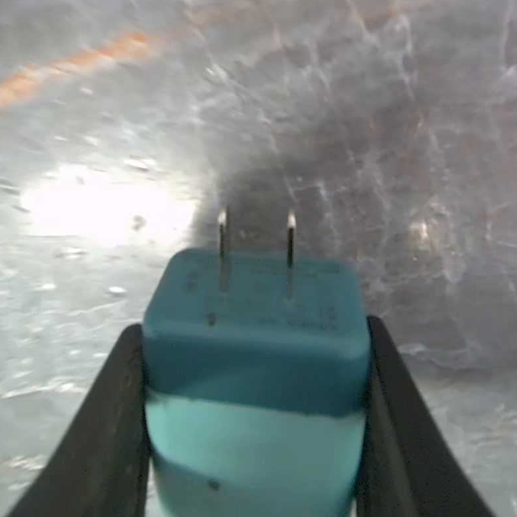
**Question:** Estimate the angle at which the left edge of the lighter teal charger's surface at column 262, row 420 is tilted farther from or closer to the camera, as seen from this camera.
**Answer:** Farther by 3 degrees

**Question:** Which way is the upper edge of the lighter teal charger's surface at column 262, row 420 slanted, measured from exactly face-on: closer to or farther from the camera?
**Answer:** Closer

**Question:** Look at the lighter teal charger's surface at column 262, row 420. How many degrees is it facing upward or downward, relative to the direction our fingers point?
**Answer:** Up by 19 degrees

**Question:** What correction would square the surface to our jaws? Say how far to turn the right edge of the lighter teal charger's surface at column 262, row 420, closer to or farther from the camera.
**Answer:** Turn it farther from the camera by 4 degrees

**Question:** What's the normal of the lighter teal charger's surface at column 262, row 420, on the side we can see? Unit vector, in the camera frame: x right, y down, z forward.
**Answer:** [-0.04, 0.42, -0.90]

